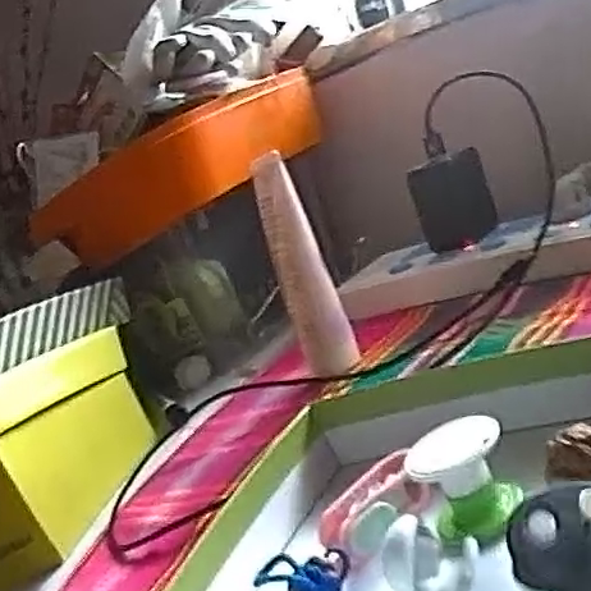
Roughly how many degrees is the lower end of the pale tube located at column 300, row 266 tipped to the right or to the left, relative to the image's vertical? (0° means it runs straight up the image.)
18° to the right.
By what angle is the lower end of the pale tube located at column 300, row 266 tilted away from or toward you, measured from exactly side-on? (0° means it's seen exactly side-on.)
7° away from me.
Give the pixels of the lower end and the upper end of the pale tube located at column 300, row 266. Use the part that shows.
column 340, row 378 and column 265, row 153
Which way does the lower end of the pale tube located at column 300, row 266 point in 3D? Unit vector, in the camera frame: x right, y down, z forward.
(0.39, 0.91, 0.15)
